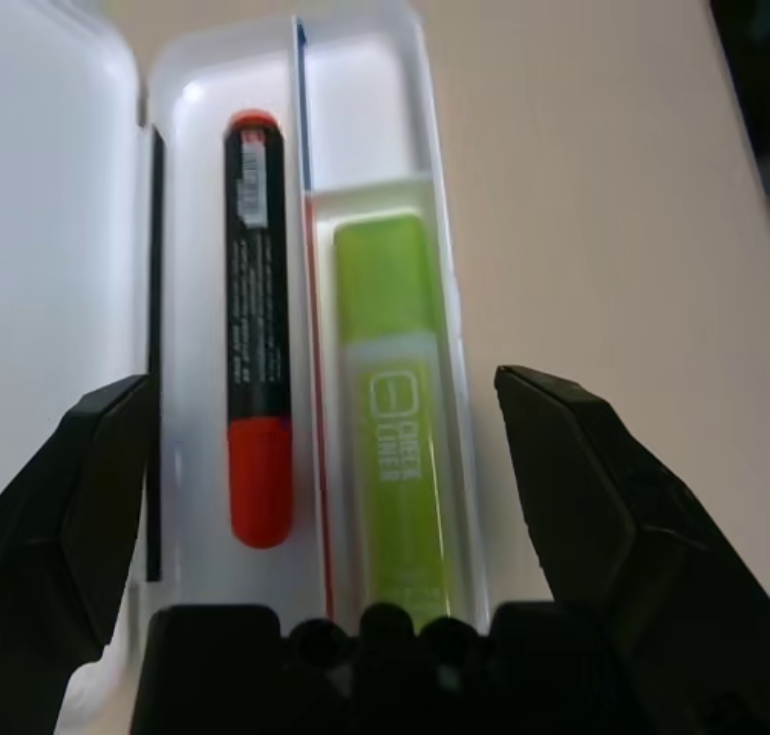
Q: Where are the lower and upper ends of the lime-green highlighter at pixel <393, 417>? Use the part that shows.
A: <402, 627> and <384, 217>
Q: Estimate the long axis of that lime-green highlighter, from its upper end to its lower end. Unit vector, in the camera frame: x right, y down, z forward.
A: [0.04, 0.97, -0.26]
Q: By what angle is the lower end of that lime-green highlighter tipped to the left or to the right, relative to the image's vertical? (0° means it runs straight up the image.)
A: 3 deg to the right.
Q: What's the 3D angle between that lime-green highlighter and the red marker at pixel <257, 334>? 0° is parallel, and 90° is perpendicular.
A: 3 deg.
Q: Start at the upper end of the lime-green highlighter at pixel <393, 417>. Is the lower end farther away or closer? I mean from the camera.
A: Closer.
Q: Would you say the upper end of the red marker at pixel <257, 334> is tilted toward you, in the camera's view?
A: No.
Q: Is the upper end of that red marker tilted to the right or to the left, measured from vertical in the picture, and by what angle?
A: 2 deg to the left.
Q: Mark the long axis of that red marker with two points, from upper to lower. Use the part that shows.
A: <251, 112> and <263, 547>
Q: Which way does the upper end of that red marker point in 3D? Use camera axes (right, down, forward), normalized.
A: [-0.07, -0.97, 0.22]
